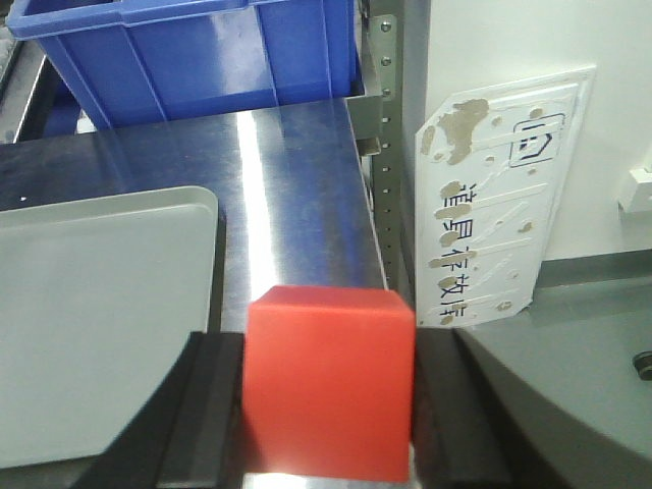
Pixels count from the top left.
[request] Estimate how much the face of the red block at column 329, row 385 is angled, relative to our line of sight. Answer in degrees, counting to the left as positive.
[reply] 0
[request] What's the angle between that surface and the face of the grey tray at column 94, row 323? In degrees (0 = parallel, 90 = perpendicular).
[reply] 43°
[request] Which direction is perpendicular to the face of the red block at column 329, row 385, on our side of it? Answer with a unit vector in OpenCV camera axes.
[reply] x=-0.01, y=0.06, z=-1.00
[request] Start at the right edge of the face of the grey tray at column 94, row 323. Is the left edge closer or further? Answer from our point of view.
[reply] Further
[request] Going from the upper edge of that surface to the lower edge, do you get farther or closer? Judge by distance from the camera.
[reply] Closer
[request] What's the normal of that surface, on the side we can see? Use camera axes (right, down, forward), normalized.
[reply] x=-0.10, y=-0.64, z=-0.77
